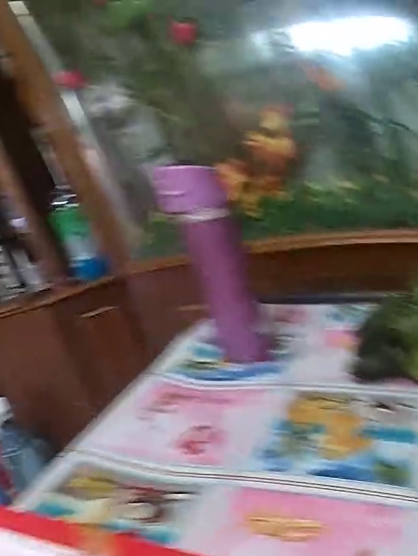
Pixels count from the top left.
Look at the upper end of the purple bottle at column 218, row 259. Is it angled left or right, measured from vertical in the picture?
left
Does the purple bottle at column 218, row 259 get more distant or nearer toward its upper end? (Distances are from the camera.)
nearer
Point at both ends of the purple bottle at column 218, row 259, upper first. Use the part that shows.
column 179, row 159 and column 250, row 363
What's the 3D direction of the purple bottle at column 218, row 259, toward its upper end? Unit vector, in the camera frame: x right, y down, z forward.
[-0.28, -0.94, -0.21]
